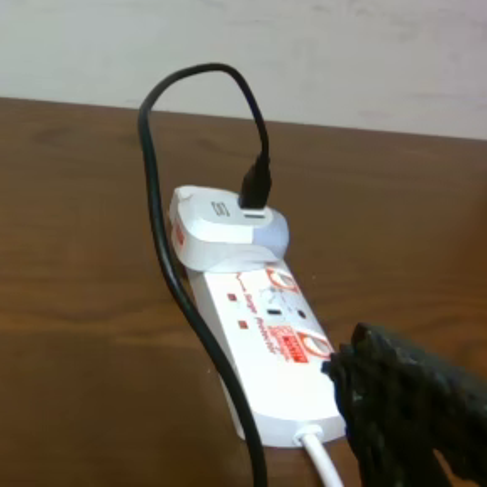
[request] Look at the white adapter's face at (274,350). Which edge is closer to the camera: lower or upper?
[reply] The lower edge
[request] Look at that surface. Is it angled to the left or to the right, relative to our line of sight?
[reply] To the right
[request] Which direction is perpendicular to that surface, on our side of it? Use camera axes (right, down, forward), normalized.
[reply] x=0.25, y=-0.77, z=-0.58
